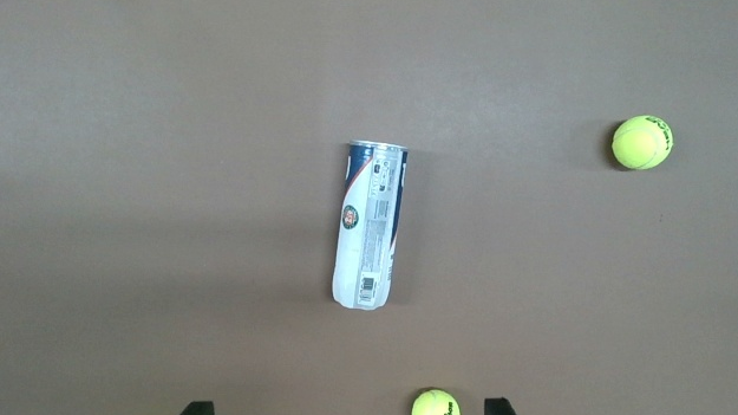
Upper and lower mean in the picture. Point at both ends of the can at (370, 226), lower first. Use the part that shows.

(362, 309) and (378, 142)

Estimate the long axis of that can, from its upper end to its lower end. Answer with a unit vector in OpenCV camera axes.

x=-0.10, y=0.99, z=0.11

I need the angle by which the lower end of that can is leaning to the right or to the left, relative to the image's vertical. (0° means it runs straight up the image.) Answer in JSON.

{"direction": "left", "degrees": 6}

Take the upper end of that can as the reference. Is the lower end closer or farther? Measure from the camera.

Farther.

